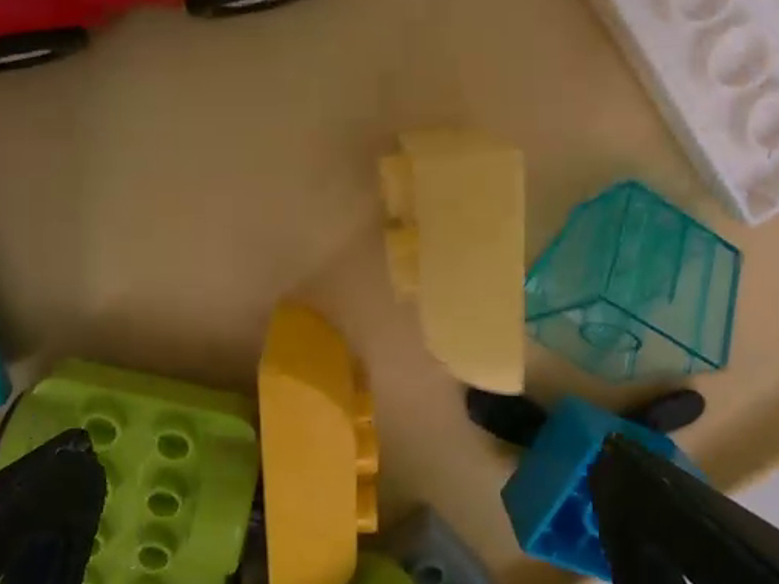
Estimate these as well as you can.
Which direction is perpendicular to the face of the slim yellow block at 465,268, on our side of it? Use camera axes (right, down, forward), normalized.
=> [0.04, 0.34, -0.94]
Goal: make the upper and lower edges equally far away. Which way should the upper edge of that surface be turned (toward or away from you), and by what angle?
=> Turn it 18 degrees away from me
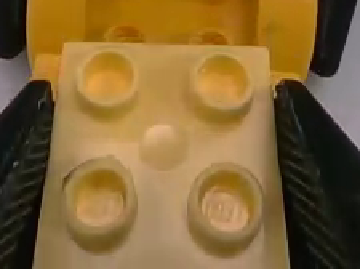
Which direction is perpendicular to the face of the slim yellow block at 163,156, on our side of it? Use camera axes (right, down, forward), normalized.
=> [0.08, -0.24, -0.97]
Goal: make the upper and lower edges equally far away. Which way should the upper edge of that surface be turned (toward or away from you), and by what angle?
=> Turn it 12 degrees toward me
